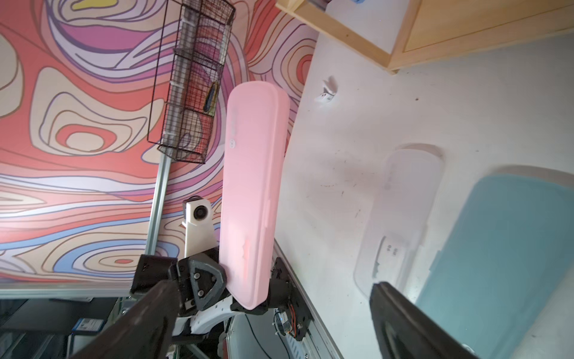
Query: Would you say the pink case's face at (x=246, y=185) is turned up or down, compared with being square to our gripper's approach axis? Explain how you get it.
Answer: Normal (right, down, forward): x=-0.62, y=0.08, z=-0.78
Fingers: x=-0.03, y=-0.45, z=0.89
Result: Up.
